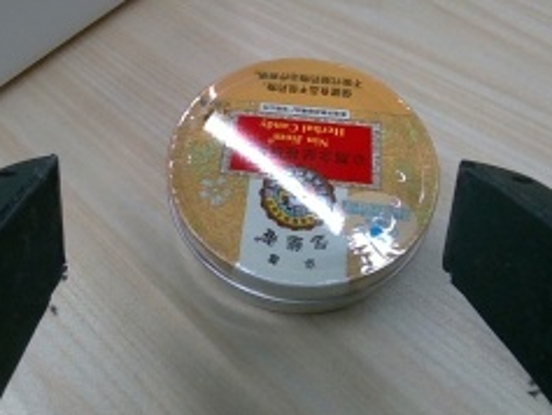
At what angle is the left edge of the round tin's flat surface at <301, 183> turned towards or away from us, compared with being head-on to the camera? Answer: 6 degrees towards.
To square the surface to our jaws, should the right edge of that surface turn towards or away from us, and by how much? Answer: Turn it 4 degrees away from us.
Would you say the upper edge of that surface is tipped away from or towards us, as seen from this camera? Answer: Away.
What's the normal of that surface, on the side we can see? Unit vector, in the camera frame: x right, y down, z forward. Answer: x=0.05, y=-0.45, z=-0.89
